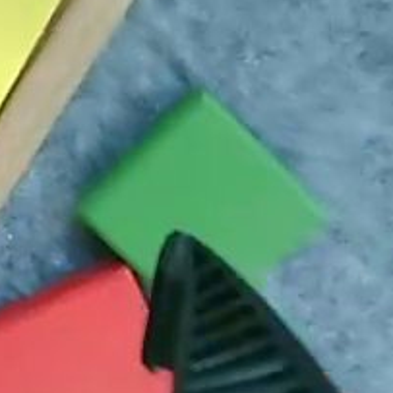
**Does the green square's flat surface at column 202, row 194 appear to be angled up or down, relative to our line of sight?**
Down.

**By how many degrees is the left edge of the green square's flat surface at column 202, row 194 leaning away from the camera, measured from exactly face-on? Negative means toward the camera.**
-14

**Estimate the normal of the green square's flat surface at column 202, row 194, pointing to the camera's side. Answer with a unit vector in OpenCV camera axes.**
x=0.23, y=0.25, z=-0.94

